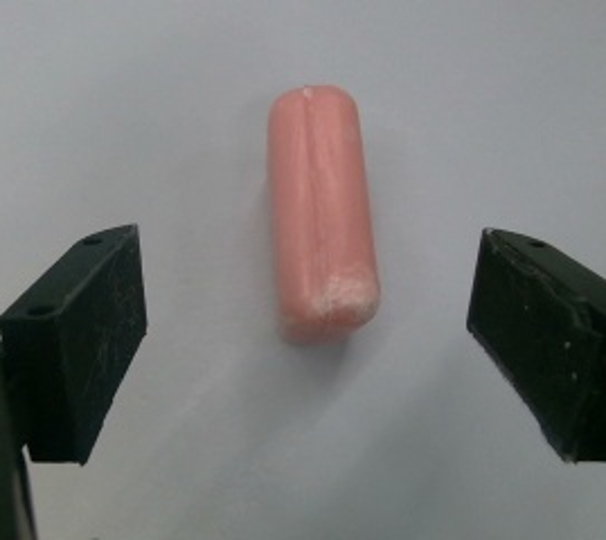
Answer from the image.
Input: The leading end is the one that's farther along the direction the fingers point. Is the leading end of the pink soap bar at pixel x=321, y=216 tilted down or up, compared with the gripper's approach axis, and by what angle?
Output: 58° up
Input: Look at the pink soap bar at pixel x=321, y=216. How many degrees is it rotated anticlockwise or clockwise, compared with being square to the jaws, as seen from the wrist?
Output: 3° anticlockwise
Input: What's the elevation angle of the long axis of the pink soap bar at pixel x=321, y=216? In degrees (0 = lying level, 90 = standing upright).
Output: 1°
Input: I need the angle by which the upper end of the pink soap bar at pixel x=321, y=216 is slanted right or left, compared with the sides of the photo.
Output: 4° left
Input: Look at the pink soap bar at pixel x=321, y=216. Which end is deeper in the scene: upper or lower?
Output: upper
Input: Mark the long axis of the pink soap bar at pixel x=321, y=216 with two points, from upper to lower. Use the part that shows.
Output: x=311, y=86 and x=329, y=340
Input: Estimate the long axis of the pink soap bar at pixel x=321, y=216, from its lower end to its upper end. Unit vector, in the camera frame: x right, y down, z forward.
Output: (-0.06, -0.97, 0.26)
